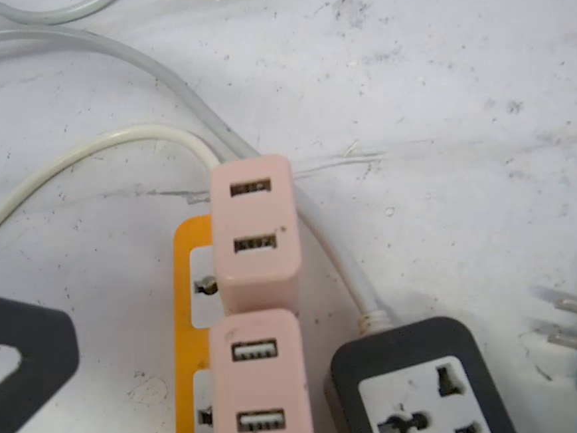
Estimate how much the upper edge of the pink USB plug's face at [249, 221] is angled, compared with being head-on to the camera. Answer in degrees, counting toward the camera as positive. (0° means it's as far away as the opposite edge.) -30
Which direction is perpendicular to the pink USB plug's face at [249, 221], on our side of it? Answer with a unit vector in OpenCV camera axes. (-0.02, -0.51, -0.86)
